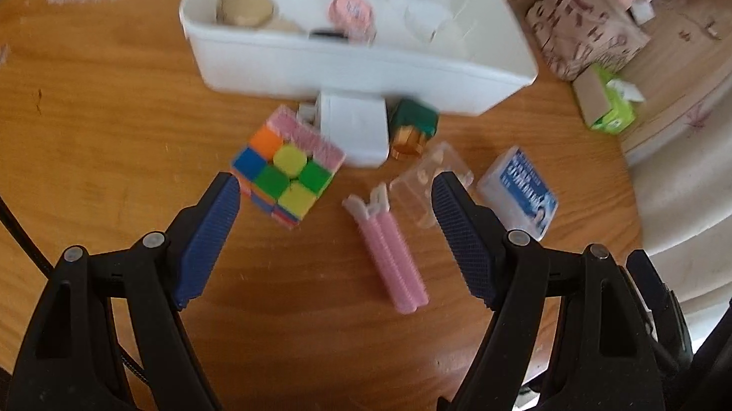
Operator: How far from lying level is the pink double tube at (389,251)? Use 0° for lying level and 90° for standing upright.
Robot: 1°
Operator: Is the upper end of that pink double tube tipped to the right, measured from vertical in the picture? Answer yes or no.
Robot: no
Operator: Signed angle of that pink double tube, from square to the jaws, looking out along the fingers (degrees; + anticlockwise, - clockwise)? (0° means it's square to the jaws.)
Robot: 26
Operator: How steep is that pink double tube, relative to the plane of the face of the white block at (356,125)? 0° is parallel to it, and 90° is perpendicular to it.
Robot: 1°
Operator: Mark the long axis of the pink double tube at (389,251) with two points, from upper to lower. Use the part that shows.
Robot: (364,189) and (414,312)
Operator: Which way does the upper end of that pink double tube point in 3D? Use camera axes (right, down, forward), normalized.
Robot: [-0.37, -0.93, 0.03]
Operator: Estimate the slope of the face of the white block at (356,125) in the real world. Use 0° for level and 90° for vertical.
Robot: 2°
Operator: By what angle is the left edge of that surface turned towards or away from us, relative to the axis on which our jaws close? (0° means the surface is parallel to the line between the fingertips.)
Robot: 14° towards us
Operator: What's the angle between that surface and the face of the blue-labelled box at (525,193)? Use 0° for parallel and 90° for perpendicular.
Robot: 3°
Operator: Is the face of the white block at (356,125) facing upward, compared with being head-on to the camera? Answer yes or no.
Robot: yes
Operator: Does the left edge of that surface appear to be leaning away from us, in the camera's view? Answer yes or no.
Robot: no
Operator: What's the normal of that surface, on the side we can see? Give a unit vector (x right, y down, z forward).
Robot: [0.35, -0.15, -0.92]
